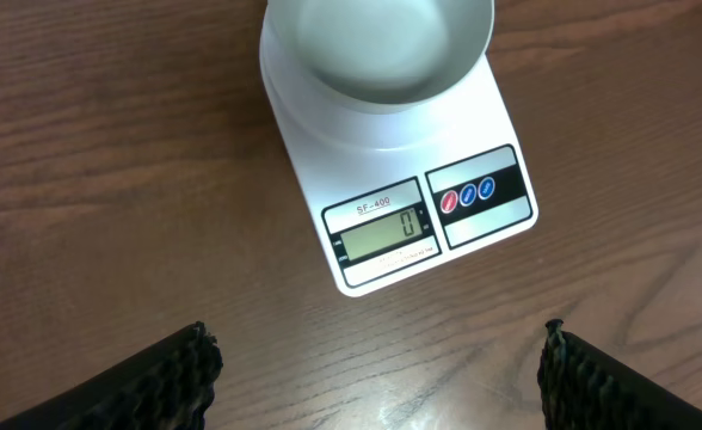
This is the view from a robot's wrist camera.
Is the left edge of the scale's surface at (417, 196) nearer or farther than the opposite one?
nearer

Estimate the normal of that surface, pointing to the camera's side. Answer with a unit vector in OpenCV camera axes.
[0.12, 0.02, -0.99]

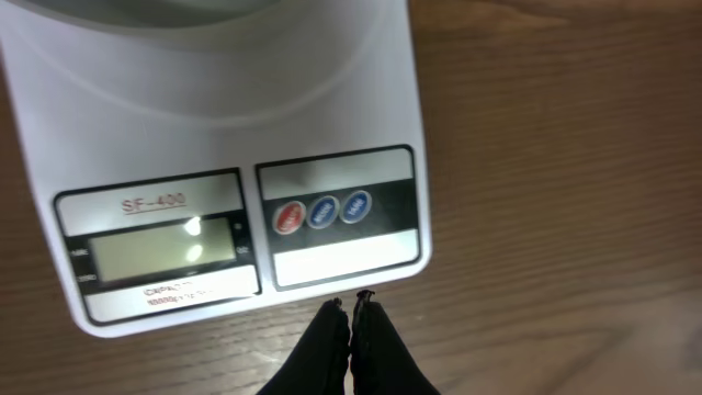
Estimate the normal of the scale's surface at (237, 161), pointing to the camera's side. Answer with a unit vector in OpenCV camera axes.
[0.21, 0.20, -0.96]

